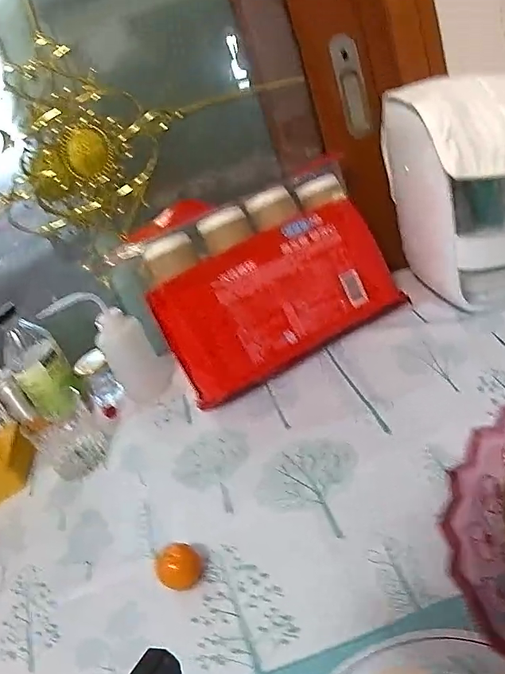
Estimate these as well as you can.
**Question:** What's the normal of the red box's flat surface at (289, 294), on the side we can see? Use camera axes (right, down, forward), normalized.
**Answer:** [0.31, 0.02, -0.95]

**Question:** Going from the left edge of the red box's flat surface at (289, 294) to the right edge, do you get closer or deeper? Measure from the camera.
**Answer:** Deeper.

